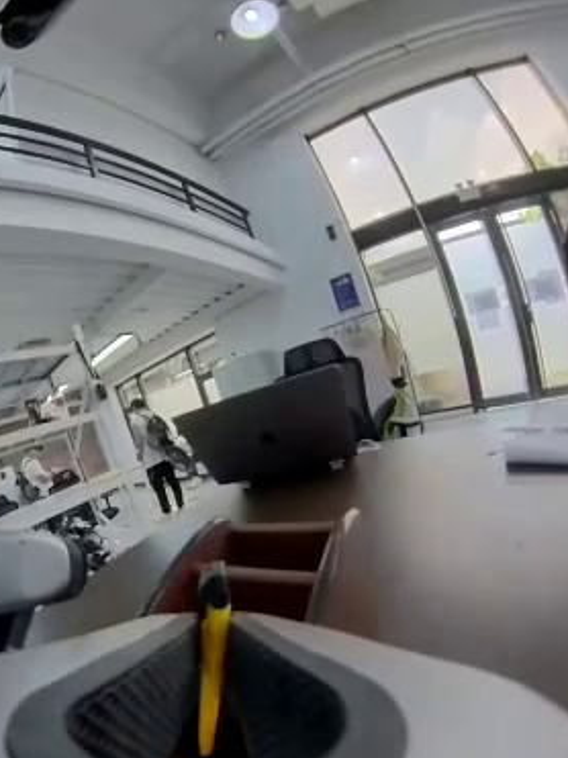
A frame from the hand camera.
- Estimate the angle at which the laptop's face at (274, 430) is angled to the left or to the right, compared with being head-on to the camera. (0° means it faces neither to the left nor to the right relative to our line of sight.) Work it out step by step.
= Normal (right, down, forward): (0.04, 0.54, -0.84)
Result: 0°.
